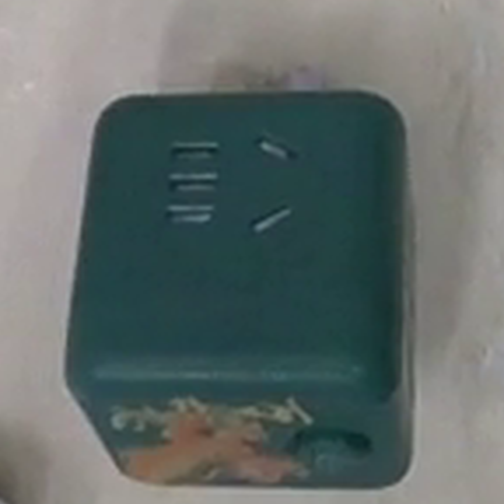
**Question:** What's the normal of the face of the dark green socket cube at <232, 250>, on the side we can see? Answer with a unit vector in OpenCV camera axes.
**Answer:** (-0.14, -0.44, -0.88)

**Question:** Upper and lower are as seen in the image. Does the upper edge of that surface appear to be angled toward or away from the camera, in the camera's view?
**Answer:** Away

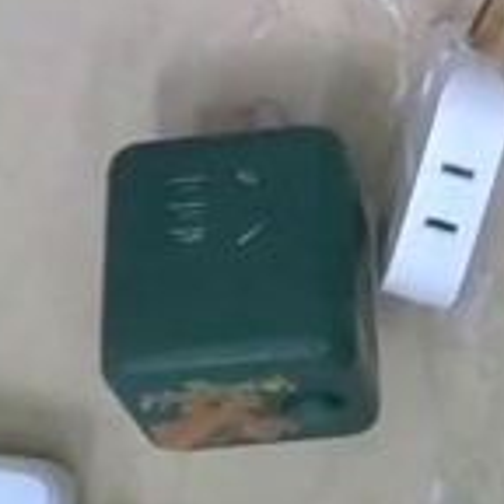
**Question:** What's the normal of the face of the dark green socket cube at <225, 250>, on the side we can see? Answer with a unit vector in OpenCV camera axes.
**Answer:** (-0.20, -0.38, -0.90)

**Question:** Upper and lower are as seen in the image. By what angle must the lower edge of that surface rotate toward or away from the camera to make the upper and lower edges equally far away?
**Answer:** Turn it 23° away from the camera

